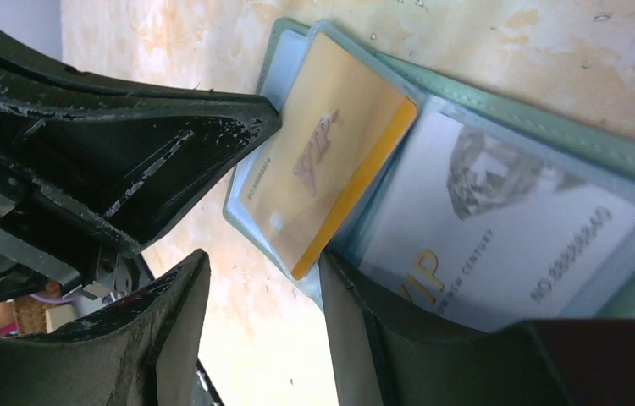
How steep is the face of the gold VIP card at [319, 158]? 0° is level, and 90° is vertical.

5°

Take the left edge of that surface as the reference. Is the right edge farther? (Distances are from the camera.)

no

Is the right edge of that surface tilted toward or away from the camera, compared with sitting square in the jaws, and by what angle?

53° toward

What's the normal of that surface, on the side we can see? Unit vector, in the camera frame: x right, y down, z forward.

(-0.72, 0.04, -0.69)

